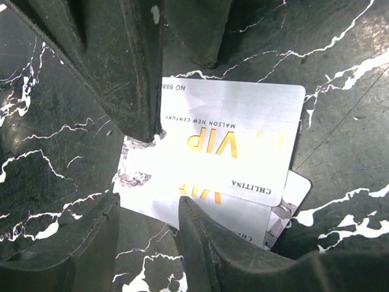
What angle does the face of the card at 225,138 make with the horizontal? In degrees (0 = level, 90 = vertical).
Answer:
4°
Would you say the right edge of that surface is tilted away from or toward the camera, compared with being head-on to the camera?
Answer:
Toward
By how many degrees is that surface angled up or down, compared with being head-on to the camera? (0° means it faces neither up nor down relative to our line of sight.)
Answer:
Up by 10°
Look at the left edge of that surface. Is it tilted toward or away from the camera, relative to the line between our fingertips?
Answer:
Away
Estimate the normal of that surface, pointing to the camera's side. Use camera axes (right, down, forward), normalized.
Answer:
x=-0.34, y=-0.15, z=-0.93
